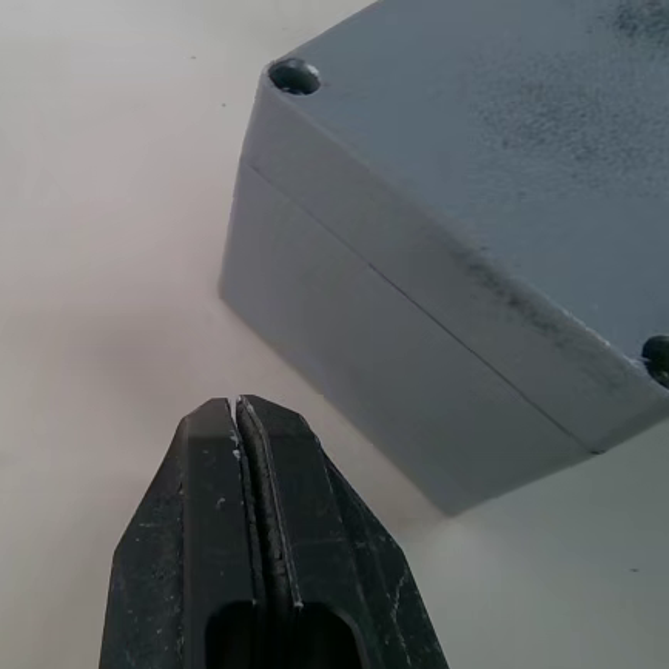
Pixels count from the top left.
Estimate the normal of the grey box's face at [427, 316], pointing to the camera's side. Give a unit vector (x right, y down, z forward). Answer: x=-0.60, y=0.54, z=-0.59
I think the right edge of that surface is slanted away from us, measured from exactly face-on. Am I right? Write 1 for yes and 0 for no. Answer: 0
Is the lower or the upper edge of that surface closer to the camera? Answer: upper
